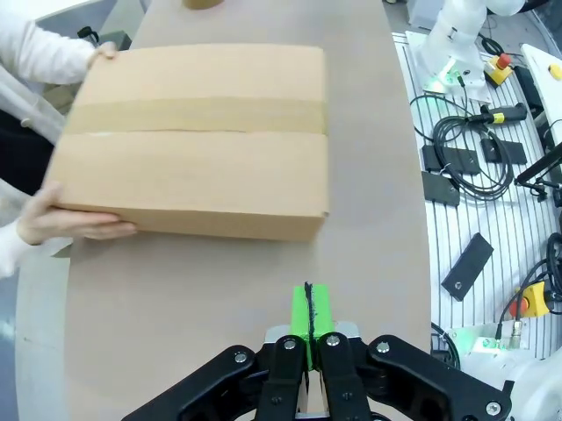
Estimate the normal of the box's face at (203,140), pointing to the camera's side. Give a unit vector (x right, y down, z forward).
(0.03, -0.32, -0.95)

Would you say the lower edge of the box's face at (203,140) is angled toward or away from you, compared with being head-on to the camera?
toward me

